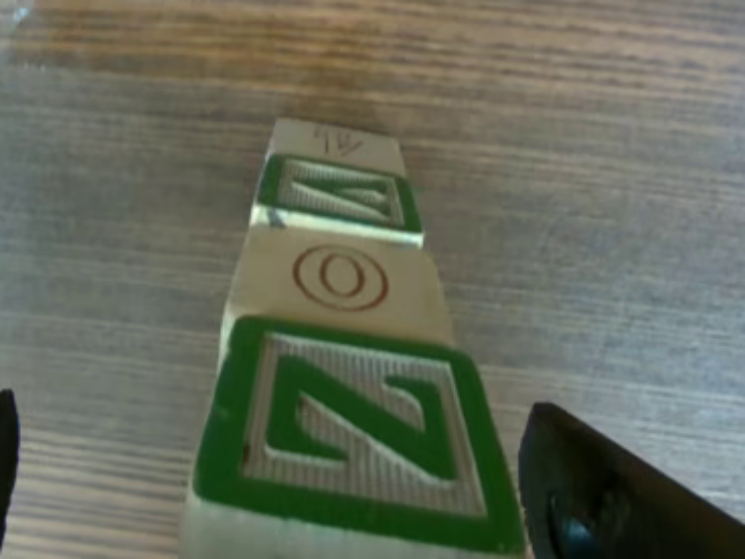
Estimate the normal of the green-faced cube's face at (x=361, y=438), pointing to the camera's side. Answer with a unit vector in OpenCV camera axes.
[0.22, -0.85, -0.48]
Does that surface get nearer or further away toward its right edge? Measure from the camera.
Further away
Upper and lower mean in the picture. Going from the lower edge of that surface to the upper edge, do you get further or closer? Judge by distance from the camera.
Further
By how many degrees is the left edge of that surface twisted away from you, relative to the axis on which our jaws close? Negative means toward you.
-9
